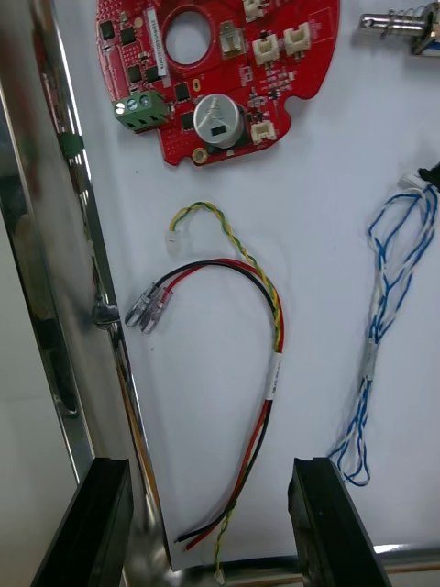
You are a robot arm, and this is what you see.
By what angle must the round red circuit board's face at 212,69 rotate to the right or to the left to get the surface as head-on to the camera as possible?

turn it to the right by 14°

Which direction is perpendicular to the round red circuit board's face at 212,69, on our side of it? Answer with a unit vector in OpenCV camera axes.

(-0.20, 0.27, -0.94)

